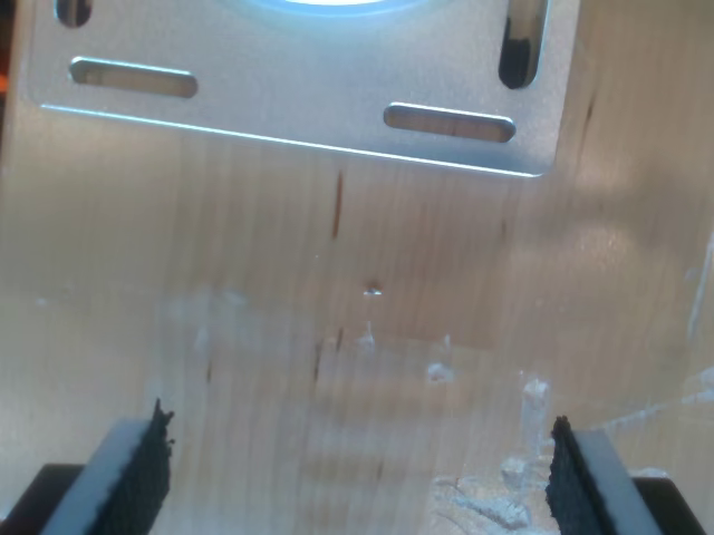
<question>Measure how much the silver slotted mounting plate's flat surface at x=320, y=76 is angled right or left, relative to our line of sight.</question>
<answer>left by 8 degrees</answer>
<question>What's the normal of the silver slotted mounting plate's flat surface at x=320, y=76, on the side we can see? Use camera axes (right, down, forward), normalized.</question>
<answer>[-0.08, 0.14, -0.99]</answer>
